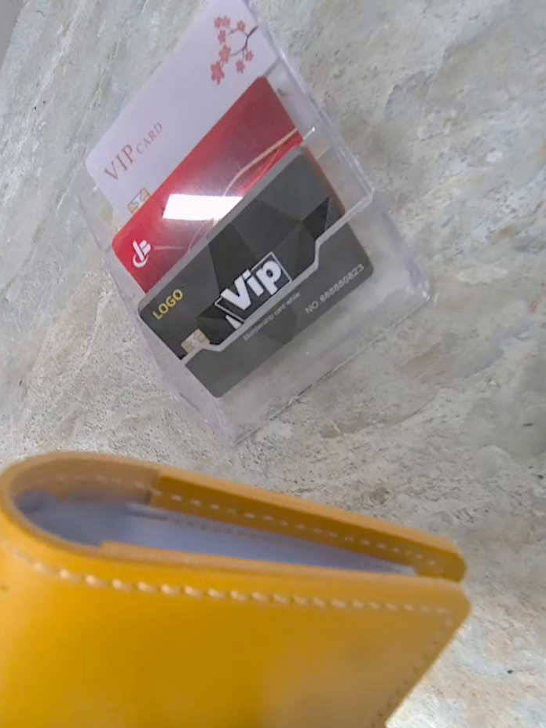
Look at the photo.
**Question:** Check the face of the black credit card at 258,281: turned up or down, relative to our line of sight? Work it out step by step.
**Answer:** Normal (right, down, forward): (0.13, 0.48, -0.87)
Result: Down

